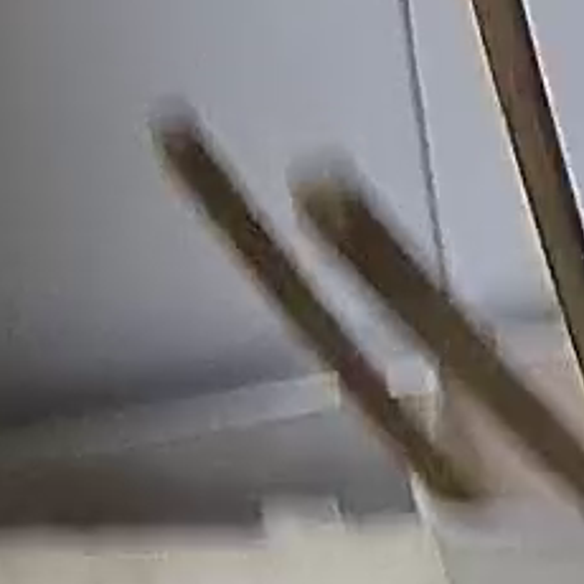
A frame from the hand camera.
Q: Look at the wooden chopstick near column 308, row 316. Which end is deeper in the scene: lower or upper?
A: The lower end.
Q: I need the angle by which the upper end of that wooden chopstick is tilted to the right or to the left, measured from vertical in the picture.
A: 38 degrees to the left.
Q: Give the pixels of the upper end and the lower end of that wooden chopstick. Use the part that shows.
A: column 158, row 118 and column 467, row 509
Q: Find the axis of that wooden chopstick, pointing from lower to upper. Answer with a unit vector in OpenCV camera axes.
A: x=-0.52, y=-0.62, z=-0.59
